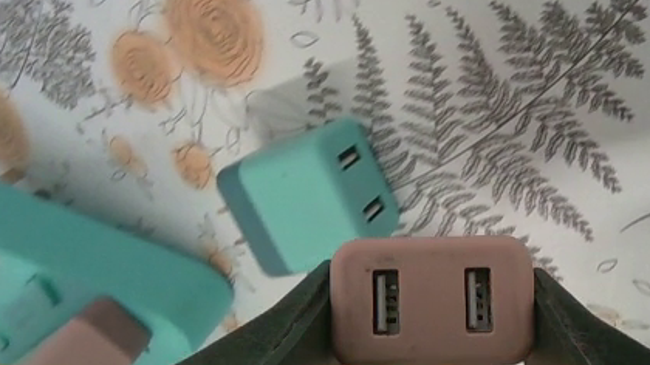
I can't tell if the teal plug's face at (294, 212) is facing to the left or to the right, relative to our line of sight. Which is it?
left
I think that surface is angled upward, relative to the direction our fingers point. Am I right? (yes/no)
yes
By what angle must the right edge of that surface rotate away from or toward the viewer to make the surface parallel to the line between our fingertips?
turn it away from the viewer by 20 deg
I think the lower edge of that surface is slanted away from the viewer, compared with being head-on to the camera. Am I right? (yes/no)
yes
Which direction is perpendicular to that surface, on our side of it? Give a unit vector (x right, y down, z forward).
[-0.50, 0.38, -0.78]
